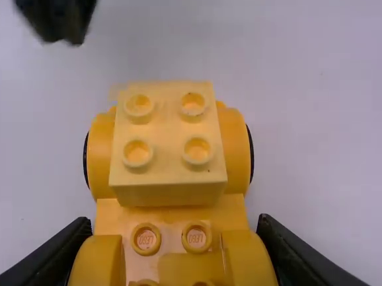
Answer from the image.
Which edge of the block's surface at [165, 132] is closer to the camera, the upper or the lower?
lower
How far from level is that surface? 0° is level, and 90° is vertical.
3°
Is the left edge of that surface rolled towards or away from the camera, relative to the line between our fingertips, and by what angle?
away by 1°
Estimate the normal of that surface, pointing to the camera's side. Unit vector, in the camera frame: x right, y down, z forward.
(0.04, -0.41, -0.91)
